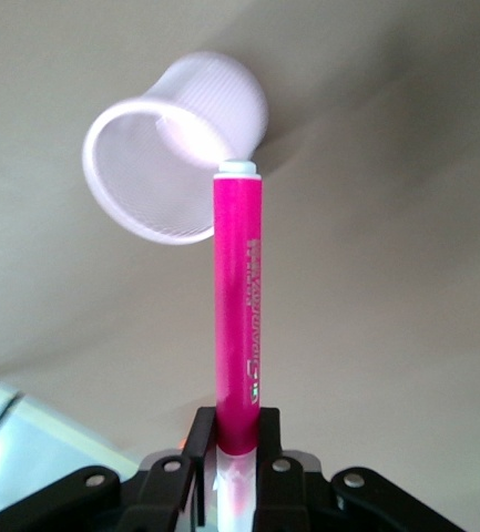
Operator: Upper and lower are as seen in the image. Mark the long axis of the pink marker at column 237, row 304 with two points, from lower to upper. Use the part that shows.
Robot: column 238, row 455 and column 237, row 161
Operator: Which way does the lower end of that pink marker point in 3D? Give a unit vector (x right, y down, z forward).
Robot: x=0.00, y=0.97, z=0.25
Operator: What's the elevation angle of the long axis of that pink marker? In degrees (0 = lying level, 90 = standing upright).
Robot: 27 degrees
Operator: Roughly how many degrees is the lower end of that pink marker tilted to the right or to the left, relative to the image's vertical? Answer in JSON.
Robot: {"direction": "none", "degrees": 0}
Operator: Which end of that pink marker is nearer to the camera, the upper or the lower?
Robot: the upper end
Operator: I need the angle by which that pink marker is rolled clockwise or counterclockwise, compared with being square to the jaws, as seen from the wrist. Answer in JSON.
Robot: {"direction": "CW", "degrees": 2}
